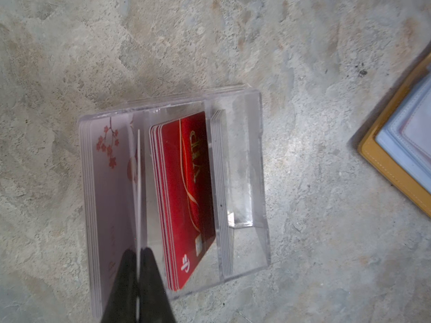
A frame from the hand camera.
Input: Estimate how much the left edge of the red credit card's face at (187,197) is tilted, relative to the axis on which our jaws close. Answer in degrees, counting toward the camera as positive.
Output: 49
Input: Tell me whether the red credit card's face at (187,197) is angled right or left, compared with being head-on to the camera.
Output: right
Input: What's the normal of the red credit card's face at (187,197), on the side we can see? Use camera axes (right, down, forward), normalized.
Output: [0.93, 0.06, -0.37]
